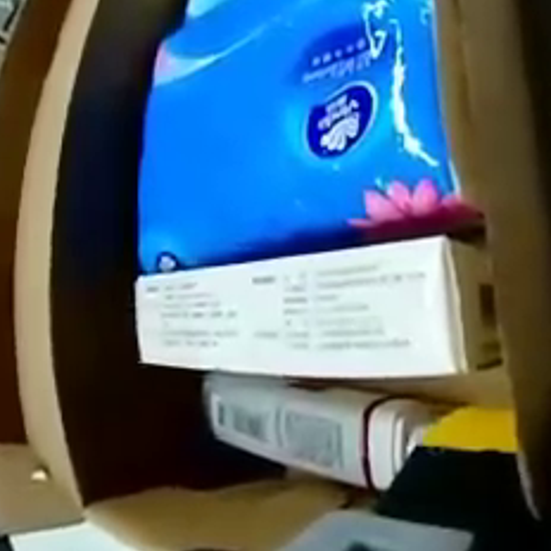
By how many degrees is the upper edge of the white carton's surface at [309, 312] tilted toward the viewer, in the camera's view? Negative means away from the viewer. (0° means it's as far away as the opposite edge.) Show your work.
Normal (right, down, forward): [-0.68, -0.07, -0.73]
Result: 0
